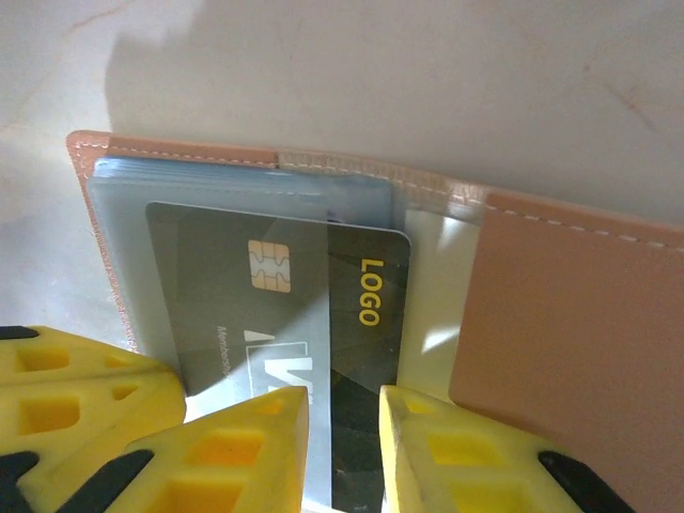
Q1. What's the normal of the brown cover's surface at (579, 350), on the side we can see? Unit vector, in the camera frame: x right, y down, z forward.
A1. x=-0.34, y=0.38, z=-0.86

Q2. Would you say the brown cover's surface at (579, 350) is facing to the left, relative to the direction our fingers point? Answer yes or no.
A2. yes

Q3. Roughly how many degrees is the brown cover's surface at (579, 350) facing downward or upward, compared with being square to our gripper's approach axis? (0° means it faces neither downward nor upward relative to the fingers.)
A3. up by 3°

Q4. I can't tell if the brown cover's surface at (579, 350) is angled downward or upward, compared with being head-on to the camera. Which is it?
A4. down

